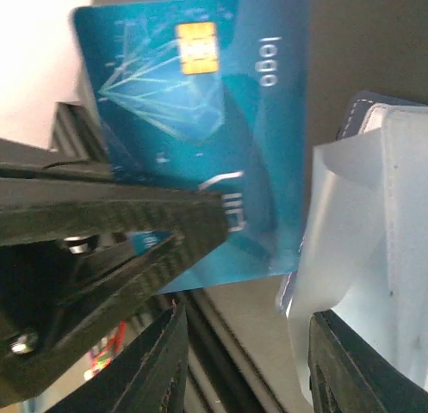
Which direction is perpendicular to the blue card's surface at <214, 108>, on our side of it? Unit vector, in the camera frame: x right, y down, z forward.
(0.11, 0.50, -0.86)
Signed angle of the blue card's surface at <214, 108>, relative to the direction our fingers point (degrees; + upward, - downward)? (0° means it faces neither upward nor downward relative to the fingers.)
-5
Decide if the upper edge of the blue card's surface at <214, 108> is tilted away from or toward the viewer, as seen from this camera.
toward
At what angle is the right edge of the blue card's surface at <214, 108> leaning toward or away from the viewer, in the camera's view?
6 deg away
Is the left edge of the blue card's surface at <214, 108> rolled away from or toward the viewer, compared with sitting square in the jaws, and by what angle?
11 deg toward
